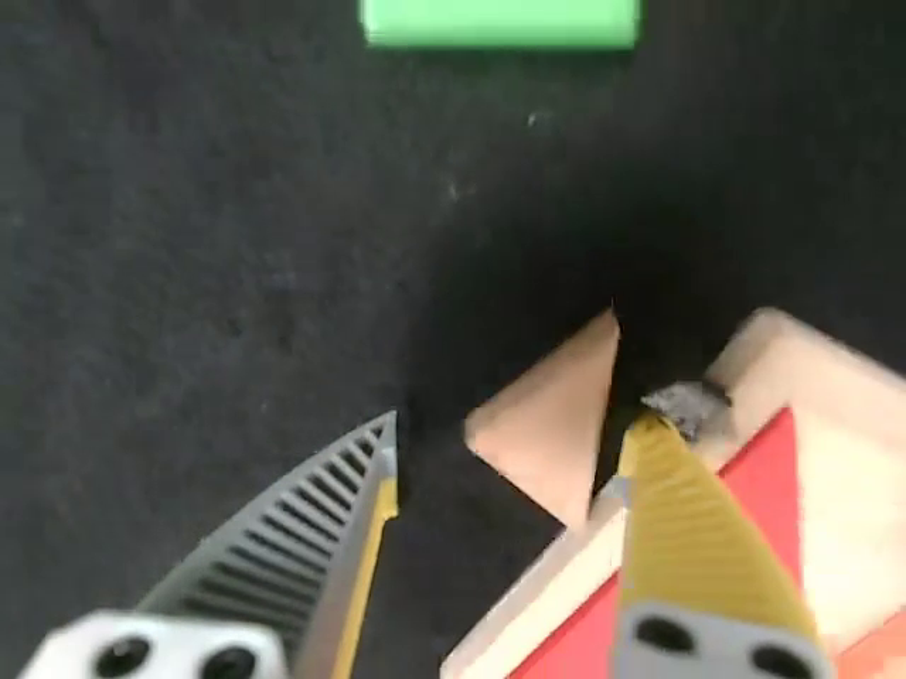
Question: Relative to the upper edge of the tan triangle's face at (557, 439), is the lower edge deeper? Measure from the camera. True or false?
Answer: True.

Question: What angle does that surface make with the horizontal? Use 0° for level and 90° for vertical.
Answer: 2°.

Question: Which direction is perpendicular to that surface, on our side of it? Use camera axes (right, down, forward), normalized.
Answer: (-0.02, 0.56, -0.83)

